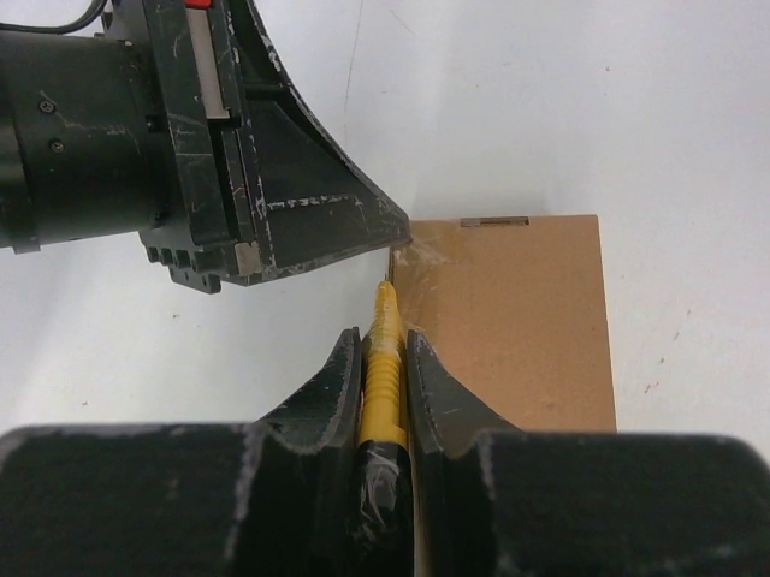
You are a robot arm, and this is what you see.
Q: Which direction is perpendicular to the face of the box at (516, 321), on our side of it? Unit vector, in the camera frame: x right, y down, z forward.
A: x=-0.16, y=-0.22, z=-0.96
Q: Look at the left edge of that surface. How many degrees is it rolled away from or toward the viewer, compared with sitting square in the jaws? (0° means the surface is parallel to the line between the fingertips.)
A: Away by 8 degrees.
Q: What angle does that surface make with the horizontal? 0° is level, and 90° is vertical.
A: 2 degrees.
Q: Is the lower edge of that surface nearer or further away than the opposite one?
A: Nearer.
